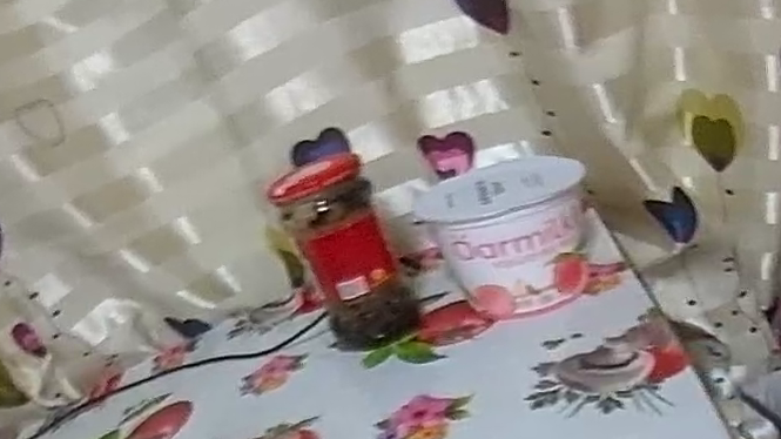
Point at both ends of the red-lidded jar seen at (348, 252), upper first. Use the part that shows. (311, 162) and (384, 343)
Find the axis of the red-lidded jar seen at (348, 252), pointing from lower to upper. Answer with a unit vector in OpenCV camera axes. [-0.31, -0.90, -0.29]
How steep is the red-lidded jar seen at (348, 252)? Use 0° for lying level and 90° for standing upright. 87°
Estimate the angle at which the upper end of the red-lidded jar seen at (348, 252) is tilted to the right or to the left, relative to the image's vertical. To the left by 22°
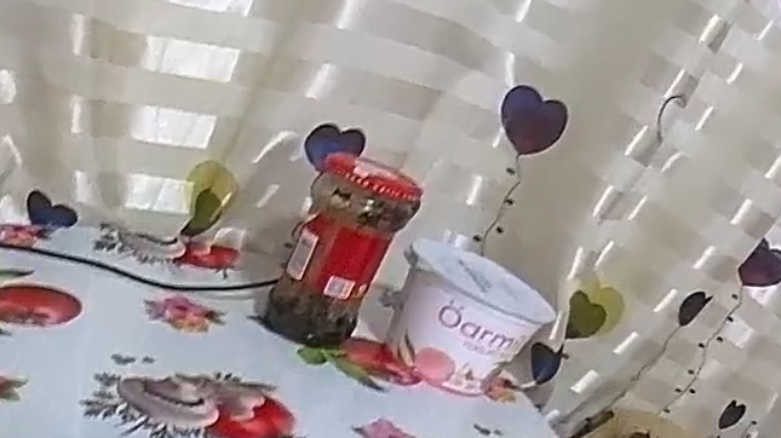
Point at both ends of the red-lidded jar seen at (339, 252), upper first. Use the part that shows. (385, 166) and (296, 340)
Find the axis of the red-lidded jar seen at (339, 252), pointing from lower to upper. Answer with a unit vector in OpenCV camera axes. [0.44, -0.87, -0.23]
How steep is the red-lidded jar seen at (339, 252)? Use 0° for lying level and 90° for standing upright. 87°
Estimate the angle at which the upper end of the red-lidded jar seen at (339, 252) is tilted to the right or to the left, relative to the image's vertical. To the right by 27°
